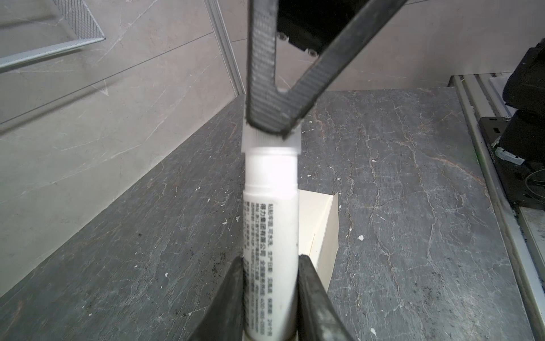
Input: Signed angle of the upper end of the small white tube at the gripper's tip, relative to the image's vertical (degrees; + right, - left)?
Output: 0
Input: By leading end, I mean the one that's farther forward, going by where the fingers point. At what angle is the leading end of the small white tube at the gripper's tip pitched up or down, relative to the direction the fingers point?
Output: 63 degrees up
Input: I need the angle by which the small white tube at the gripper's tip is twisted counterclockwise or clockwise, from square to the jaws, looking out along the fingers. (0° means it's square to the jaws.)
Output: 1 degree clockwise
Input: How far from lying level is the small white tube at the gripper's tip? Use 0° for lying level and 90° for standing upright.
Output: 48 degrees
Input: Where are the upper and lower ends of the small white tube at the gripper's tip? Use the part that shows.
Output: (x=271, y=122) and (x=269, y=340)
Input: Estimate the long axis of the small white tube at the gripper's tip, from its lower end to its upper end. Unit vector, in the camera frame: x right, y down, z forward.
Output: x=0.01, y=-1.00, z=-0.04
